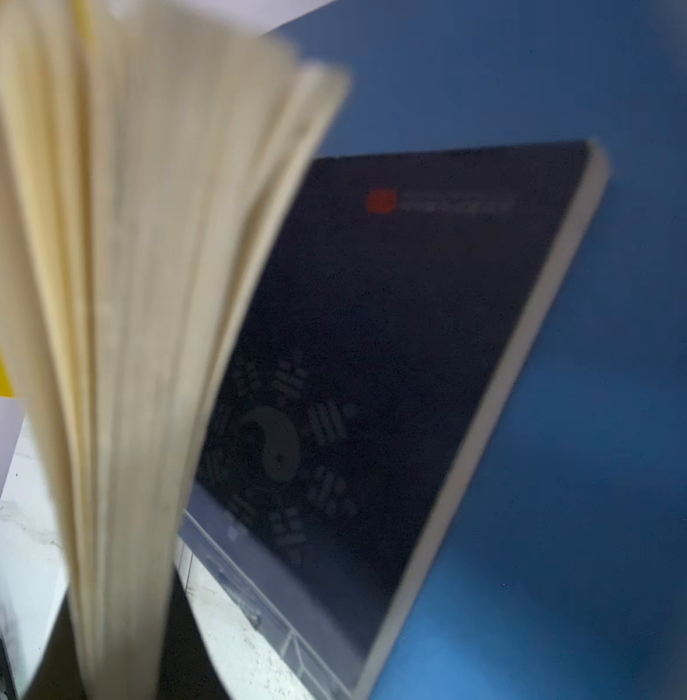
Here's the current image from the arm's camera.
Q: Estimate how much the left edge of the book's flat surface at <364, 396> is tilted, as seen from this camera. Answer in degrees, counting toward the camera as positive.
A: -26
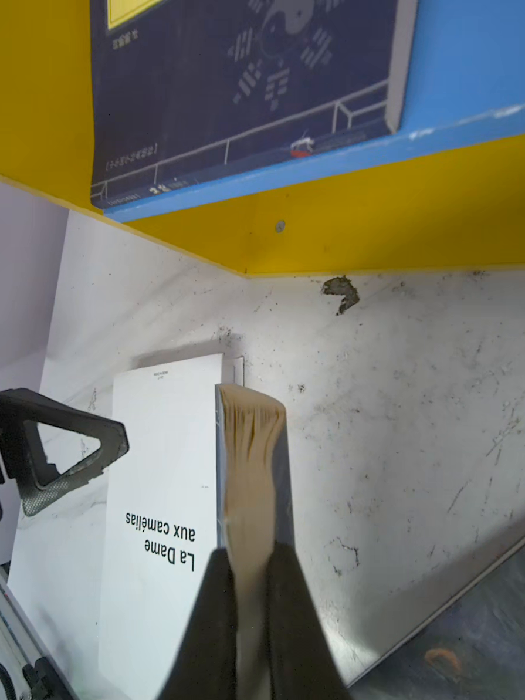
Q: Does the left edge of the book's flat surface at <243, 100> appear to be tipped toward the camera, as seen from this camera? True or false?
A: False.
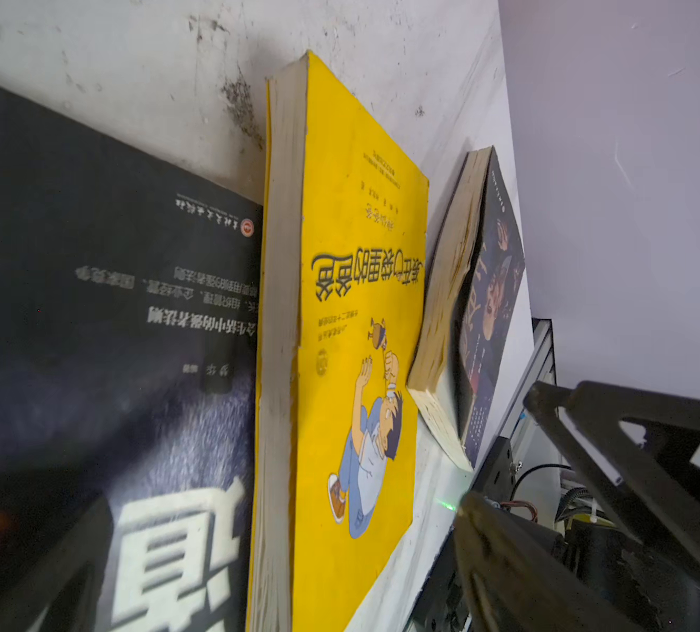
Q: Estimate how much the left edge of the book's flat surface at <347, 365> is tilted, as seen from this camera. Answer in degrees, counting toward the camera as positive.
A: 63
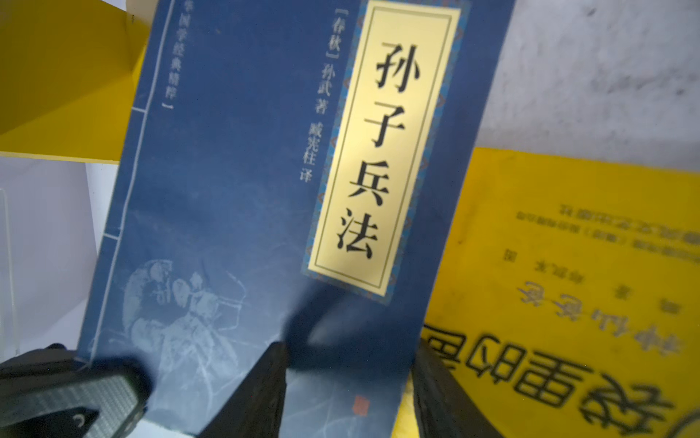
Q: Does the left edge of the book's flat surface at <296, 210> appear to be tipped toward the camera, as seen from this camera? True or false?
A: False.
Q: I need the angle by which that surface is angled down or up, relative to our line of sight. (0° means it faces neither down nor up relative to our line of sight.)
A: 2° down.
